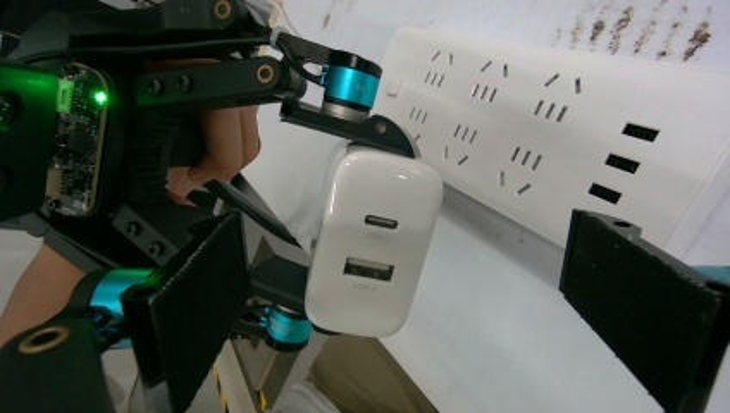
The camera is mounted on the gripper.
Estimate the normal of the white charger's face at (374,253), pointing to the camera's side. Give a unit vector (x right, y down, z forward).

[0.02, 0.28, -0.96]

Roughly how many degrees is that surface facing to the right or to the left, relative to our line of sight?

3 degrees right.

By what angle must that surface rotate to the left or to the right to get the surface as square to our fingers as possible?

Turn it 1 degree left.

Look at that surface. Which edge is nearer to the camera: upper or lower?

Upper.

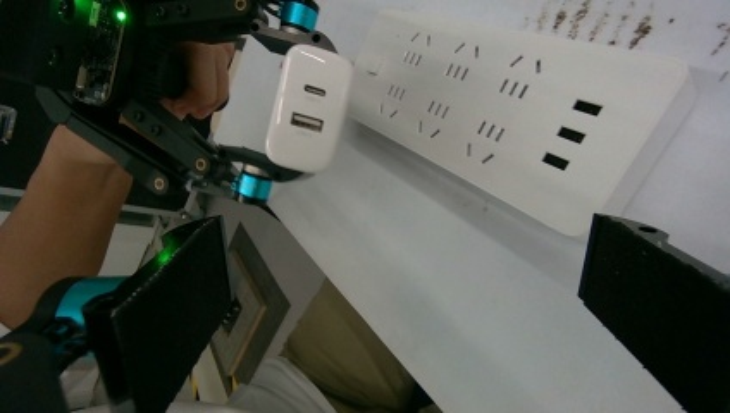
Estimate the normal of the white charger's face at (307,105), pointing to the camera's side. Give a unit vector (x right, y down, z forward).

[0.13, 0.19, -0.97]

